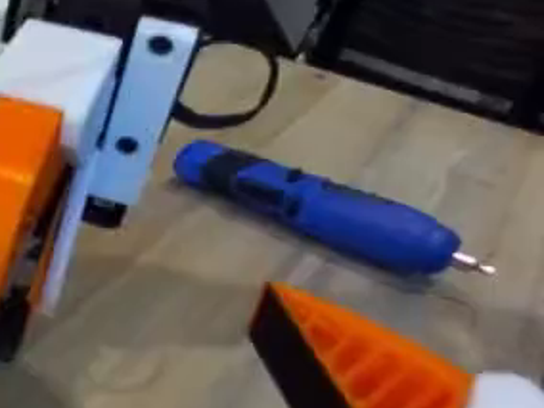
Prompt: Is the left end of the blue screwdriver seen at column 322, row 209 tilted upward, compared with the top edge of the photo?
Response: Yes.

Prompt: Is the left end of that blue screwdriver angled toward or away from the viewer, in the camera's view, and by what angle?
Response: 8° away.

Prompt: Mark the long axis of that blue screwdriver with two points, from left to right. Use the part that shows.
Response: column 178, row 155 and column 494, row 274

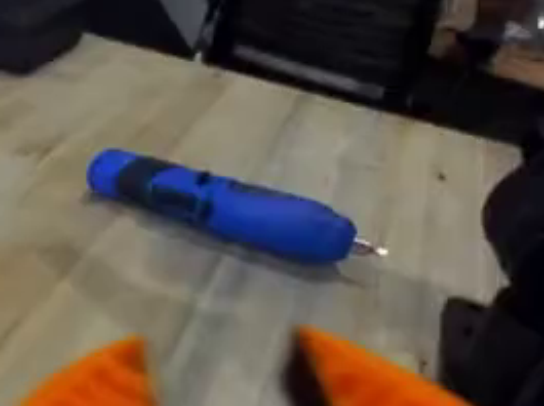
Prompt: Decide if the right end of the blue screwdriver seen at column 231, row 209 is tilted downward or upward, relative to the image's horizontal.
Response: Down.

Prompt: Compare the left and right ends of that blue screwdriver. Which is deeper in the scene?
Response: Left.

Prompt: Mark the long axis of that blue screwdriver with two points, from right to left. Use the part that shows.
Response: column 385, row 256 and column 89, row 165

